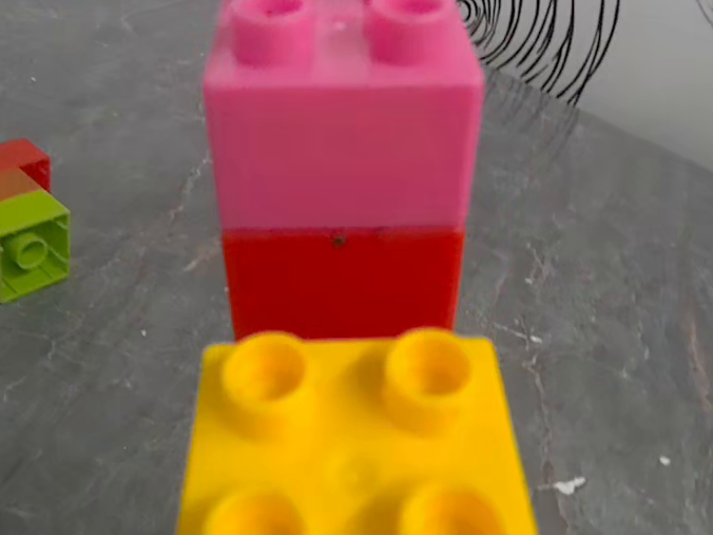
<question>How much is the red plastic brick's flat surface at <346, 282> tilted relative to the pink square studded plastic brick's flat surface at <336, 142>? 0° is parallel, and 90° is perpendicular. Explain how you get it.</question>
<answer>Normal (right, down, forward): [-0.07, 0.61, -0.79]
Other normal: [-0.04, 0.63, -0.78]
Result: 2°</answer>
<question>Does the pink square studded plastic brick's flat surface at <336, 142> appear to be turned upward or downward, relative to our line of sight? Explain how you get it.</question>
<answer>Normal (right, down, forward): [-0.04, 0.63, -0.78]
Result: downward</answer>
